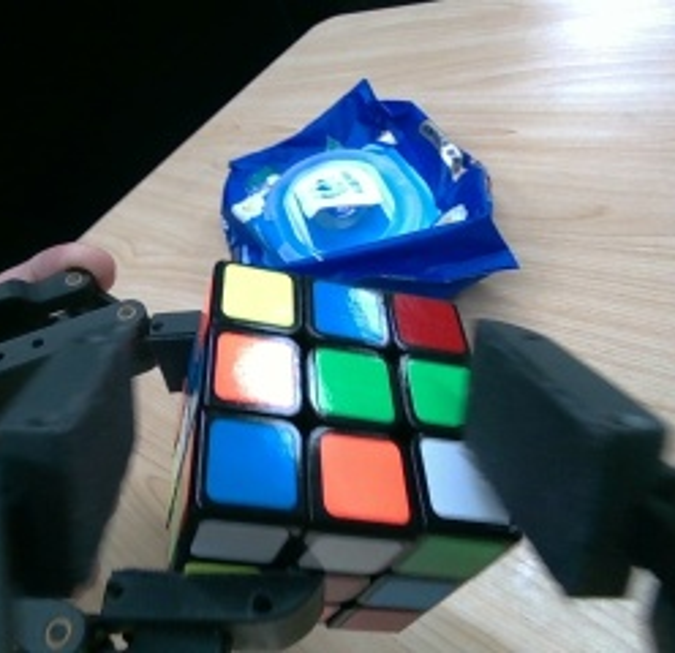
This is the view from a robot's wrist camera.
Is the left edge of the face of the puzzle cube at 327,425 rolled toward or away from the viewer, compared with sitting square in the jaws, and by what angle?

toward by 10 degrees

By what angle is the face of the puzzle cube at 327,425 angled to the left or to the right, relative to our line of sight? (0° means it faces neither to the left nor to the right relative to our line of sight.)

right by 19 degrees

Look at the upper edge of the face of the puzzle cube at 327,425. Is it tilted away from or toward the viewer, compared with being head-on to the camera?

away

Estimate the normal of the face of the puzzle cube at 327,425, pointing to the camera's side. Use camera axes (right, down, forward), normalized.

(0.29, -0.62, -0.73)

